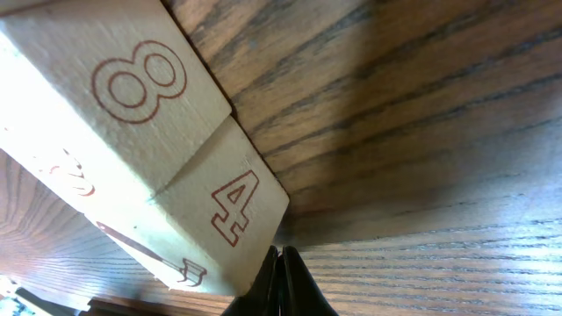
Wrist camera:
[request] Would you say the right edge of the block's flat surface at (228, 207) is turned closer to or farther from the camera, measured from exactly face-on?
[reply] Farther from the camera
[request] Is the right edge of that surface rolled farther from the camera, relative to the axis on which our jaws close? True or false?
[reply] True
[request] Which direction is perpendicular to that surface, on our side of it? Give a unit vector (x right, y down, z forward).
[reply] [0.80, -0.18, -0.58]
